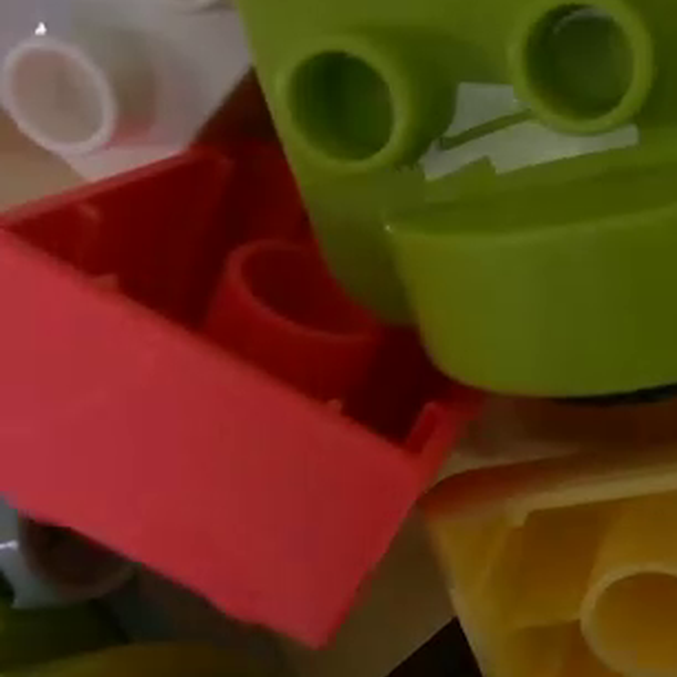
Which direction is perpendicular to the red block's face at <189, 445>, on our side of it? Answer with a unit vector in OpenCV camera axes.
[-0.42, 0.35, -0.84]
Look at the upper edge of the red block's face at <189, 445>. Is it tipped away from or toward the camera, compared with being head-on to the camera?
toward the camera
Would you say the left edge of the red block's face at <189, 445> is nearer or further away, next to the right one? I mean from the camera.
further away
